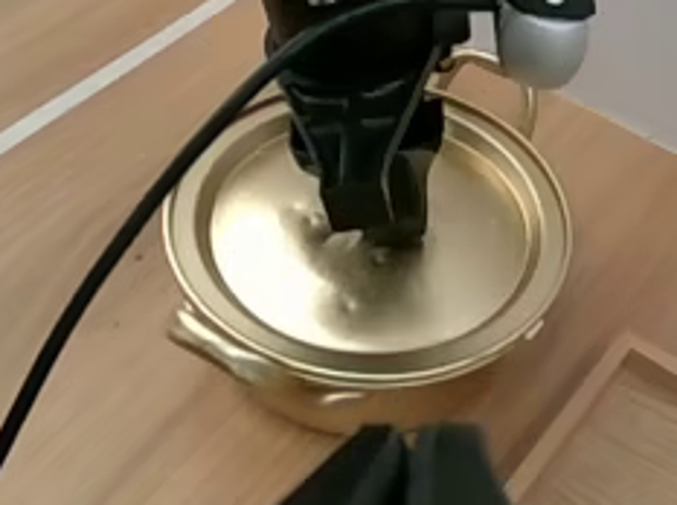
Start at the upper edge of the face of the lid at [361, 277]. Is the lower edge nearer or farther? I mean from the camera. Nearer
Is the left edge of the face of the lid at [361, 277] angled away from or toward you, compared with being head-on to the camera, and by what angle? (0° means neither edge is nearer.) Toward by 4°
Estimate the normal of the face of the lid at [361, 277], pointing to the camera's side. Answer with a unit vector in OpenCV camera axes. (0.04, -0.67, -0.74)
